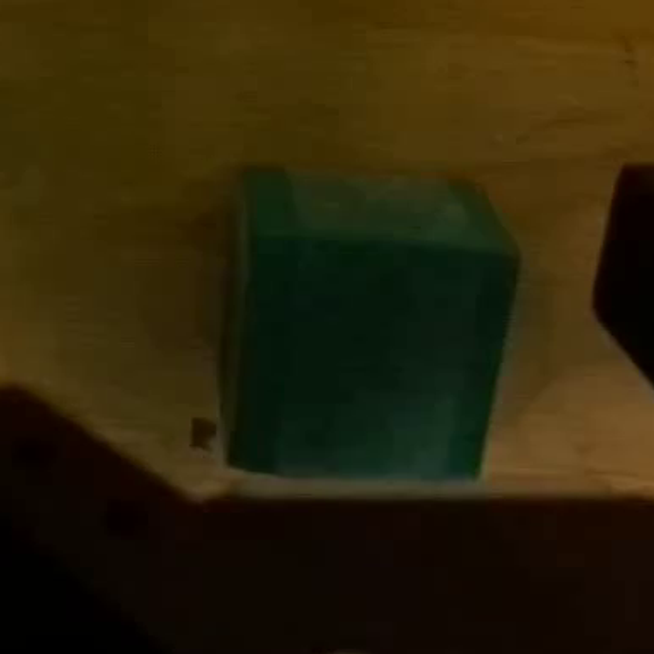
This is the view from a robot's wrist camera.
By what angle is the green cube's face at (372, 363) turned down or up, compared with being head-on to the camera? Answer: 26° down
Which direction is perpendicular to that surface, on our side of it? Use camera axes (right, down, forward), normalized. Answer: [0.09, 0.41, -0.91]
